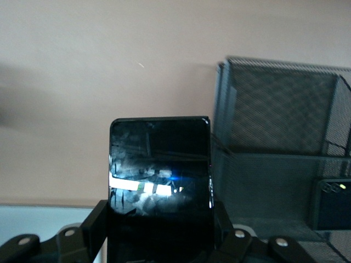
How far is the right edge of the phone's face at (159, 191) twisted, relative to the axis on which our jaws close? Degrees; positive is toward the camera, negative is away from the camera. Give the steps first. Normal (right, down, forward): x=-0.08, y=-0.12, z=-0.99
Line between the fingertips: x=1.00, y=-0.01, z=0.00
Result: 4
